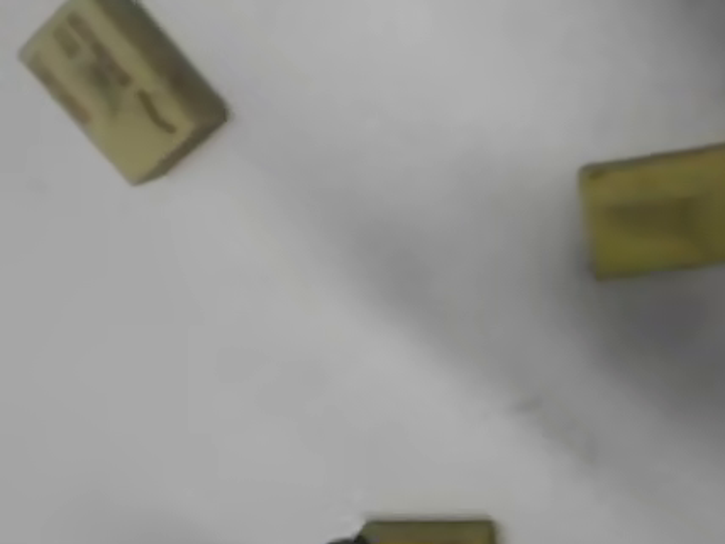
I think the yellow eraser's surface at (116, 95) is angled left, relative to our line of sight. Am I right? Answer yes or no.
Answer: yes
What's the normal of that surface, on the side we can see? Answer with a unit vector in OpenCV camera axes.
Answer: x=-0.34, y=0.30, z=-0.89
